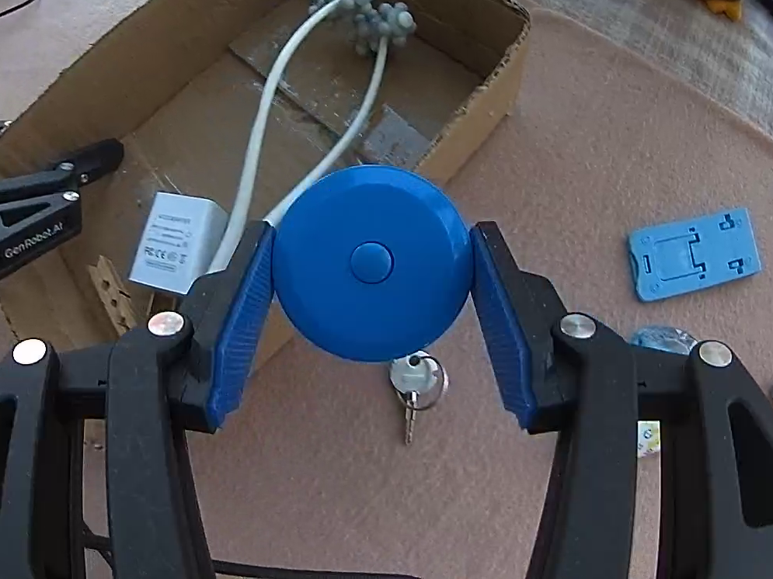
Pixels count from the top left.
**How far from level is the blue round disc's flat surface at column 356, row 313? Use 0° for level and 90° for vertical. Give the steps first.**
Normal (right, down, forward): x=0.00, y=0.15, z=-0.99
Up: x=-0.07, y=-0.19, z=-0.98
Result: 20°

